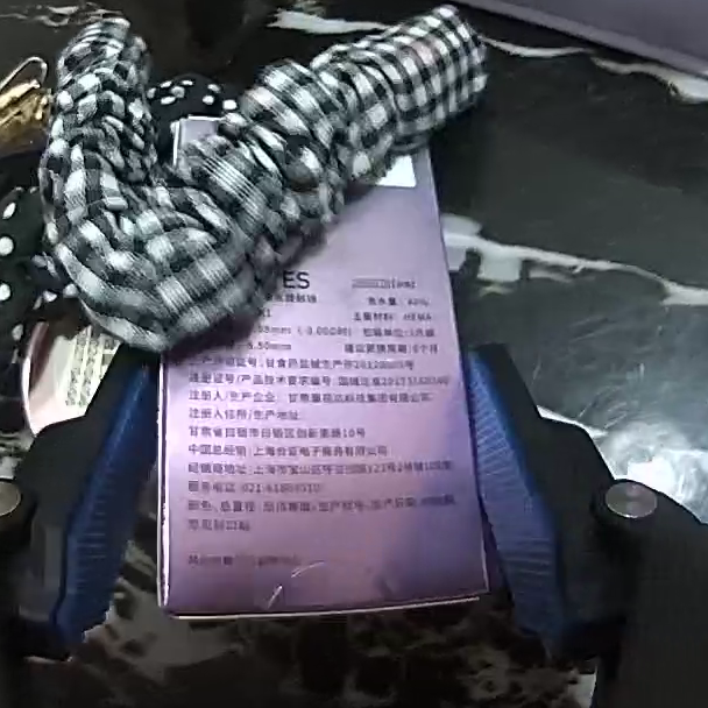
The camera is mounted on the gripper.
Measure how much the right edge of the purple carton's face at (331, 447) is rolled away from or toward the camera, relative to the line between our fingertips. 8° away
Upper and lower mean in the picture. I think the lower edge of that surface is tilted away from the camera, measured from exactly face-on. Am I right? No
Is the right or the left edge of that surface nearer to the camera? Left
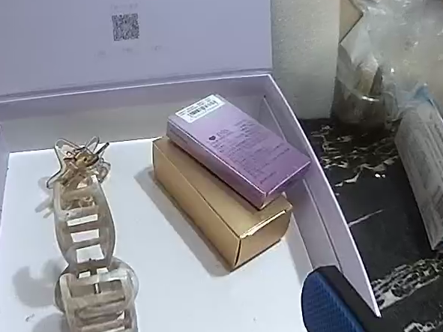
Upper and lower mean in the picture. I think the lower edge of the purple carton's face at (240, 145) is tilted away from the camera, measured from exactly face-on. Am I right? No
